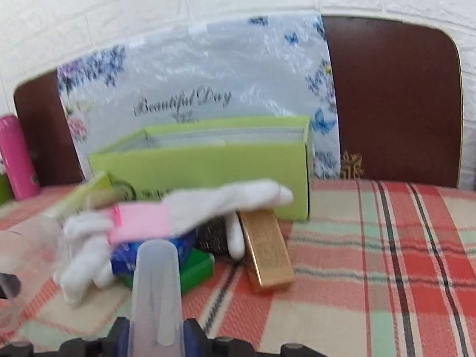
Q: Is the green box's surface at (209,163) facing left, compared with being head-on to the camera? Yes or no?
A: Yes
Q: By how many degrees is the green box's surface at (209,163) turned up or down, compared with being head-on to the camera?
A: Down by 21 deg
